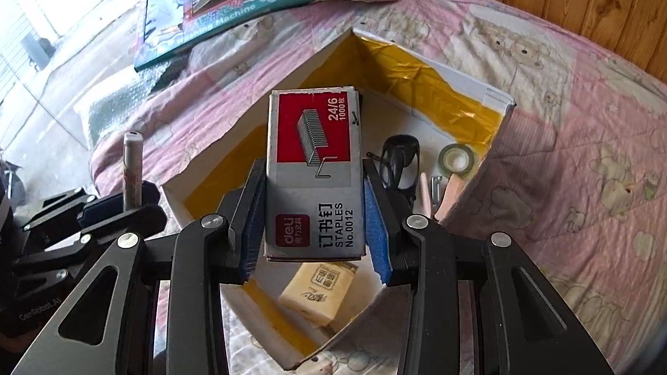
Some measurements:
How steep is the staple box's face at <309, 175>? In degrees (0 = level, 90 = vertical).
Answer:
22°
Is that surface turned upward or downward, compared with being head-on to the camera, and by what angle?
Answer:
Up by 7°
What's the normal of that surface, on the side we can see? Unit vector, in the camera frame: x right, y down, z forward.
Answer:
x=0.00, y=-0.08, z=-1.00
